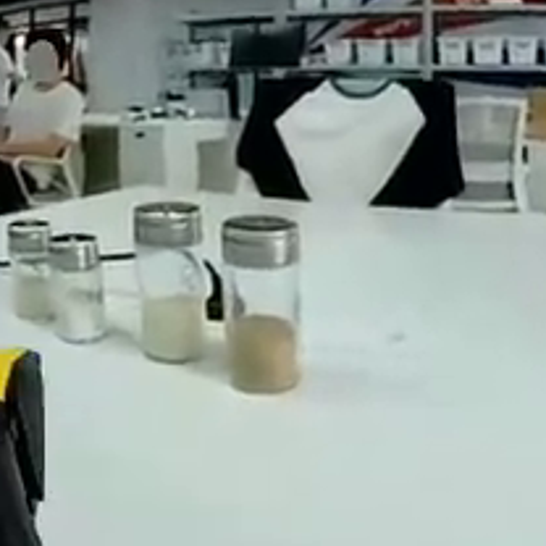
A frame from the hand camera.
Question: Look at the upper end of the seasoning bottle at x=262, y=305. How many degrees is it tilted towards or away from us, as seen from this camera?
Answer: 23 degrees towards

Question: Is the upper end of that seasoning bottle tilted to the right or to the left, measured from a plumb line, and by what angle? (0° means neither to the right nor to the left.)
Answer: 1 degree right

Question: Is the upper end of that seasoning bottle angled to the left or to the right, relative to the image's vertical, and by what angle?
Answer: 0 degrees

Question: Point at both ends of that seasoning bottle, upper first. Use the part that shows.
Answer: x=262, y=216 and x=262, y=393

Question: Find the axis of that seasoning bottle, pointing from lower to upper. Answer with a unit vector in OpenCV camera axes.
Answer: x=0.01, y=-0.95, z=-0.32

